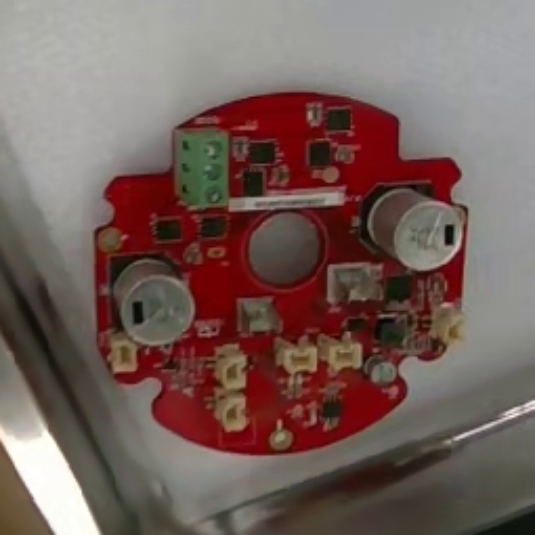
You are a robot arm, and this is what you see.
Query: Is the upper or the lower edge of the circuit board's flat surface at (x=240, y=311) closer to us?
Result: Upper.
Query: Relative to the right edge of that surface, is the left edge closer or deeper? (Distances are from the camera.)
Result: Closer.
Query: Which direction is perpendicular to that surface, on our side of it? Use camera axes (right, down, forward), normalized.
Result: [0.31, 0.27, -0.91]
